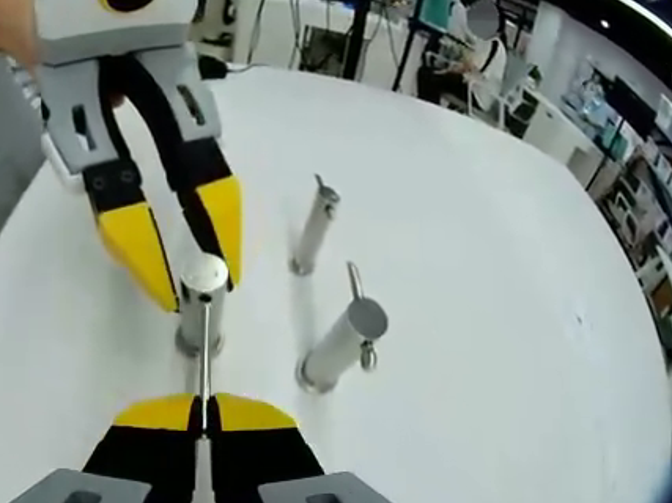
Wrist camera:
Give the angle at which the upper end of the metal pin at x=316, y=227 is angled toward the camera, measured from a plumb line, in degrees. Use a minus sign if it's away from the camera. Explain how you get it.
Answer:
Ends: upper x=333, y=180; lower x=297, y=274
Axis, lower to upper (right, down, forward): [0.33, -0.66, -0.67]
Up: [0.34, -0.64, -0.68]
Result: -1
